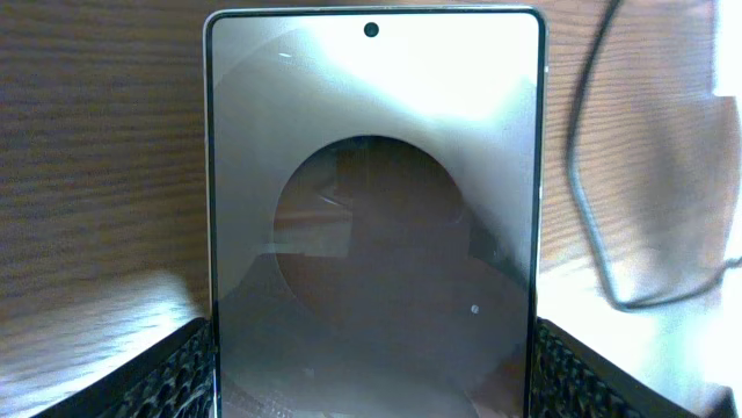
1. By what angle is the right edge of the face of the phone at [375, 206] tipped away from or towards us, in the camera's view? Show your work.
Normal (right, down, forward): (-0.04, 0.13, -0.99)
Result: towards by 1 deg
